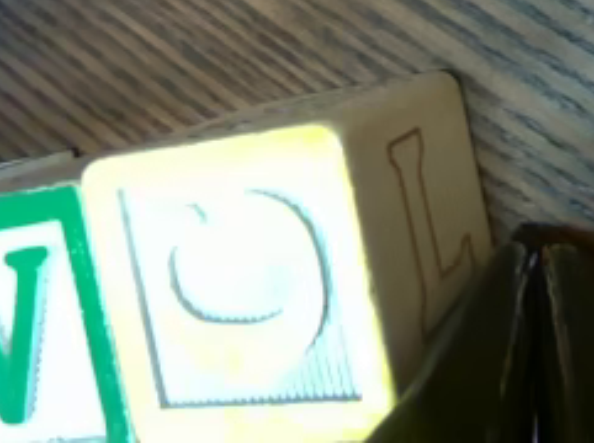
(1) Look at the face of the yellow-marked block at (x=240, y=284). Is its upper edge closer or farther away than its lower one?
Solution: closer
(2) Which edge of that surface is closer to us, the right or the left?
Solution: right
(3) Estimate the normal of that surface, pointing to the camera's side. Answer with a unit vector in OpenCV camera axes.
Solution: x=-0.47, y=0.29, z=-0.83
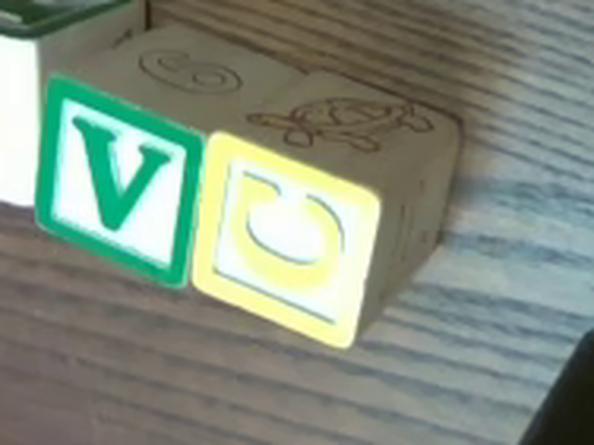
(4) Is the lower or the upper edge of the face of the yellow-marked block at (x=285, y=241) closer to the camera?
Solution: upper
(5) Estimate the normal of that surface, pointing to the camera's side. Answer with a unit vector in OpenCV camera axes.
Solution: x=-0.52, y=0.40, z=-0.75
